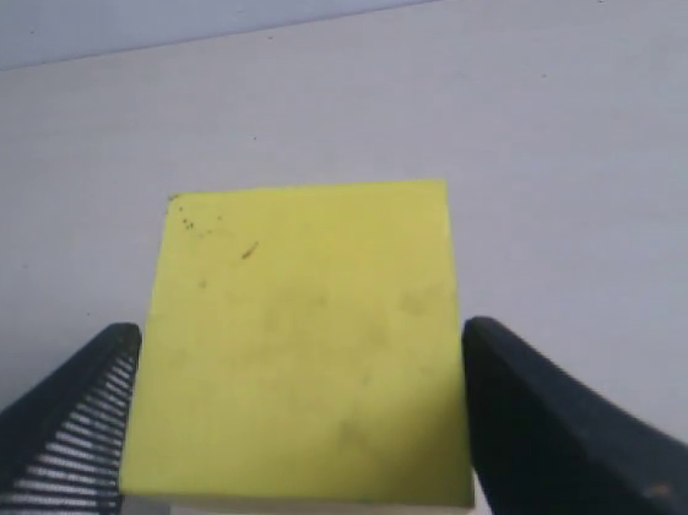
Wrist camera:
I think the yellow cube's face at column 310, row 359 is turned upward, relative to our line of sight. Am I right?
Yes

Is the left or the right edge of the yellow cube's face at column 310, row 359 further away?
The left edge

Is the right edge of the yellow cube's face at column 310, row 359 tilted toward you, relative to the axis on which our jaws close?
Yes

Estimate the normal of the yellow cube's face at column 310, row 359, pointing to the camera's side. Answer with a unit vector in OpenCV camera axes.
x=-0.12, y=-0.44, z=-0.89

